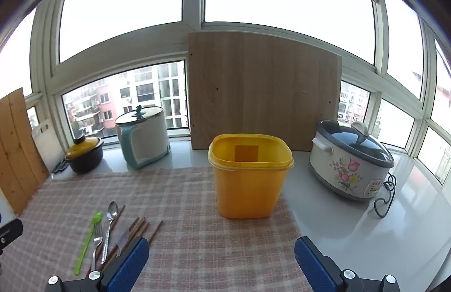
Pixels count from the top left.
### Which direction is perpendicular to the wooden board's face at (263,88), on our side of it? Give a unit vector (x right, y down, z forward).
x=0.05, y=0.31, z=-0.95

